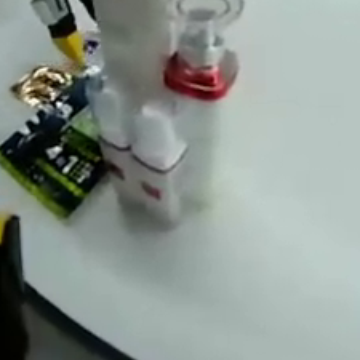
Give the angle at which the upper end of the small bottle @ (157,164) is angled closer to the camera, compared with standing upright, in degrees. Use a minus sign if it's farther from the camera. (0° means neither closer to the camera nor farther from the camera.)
-6
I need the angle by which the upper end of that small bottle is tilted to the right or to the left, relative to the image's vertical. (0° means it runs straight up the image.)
4 degrees to the left
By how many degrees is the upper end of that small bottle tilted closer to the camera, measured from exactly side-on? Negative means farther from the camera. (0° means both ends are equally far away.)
50
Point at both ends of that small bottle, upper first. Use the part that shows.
(153,104) and (162,224)
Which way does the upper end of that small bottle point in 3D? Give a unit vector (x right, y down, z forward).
[0.00, -0.63, -0.78]
